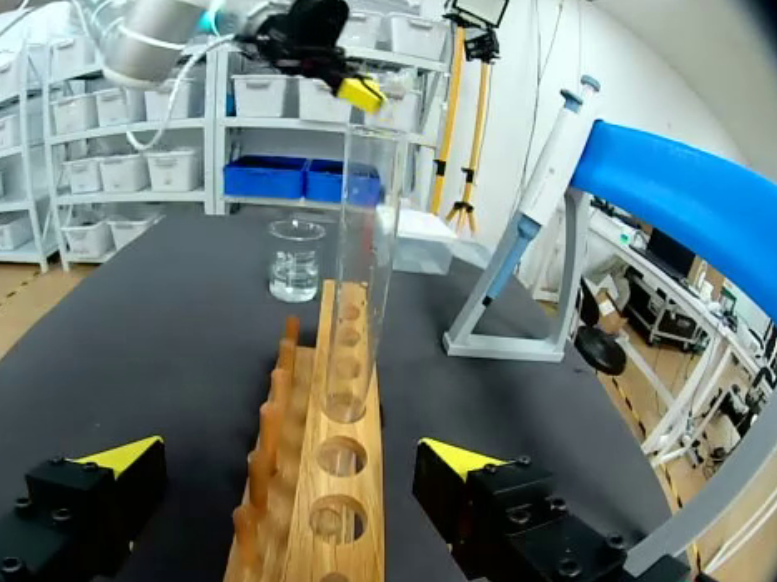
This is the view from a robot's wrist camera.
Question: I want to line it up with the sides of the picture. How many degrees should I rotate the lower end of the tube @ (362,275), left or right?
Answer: turn it 7 deg right

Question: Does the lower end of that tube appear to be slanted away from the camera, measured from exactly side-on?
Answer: yes

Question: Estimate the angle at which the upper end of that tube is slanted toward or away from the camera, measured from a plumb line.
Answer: 4 deg away

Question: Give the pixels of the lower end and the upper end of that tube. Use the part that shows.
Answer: (340,422) and (377,128)

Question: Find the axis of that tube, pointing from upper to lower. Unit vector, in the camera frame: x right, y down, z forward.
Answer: x=-0.16, y=0.91, z=0.39

